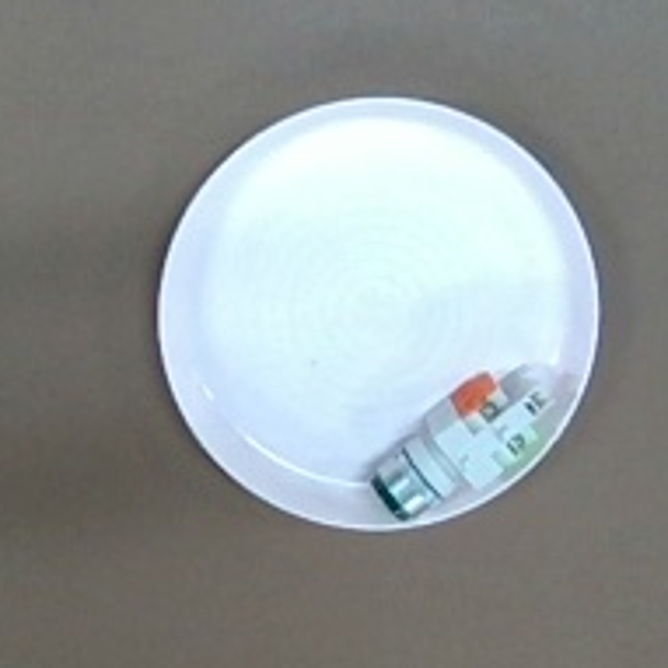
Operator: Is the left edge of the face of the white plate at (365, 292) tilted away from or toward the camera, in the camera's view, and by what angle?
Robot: Toward the camera by 3°.
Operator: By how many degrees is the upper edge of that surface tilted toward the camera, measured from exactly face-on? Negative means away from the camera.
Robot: 10
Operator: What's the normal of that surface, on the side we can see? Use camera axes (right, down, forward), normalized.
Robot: (0.02, 0.21, -0.98)
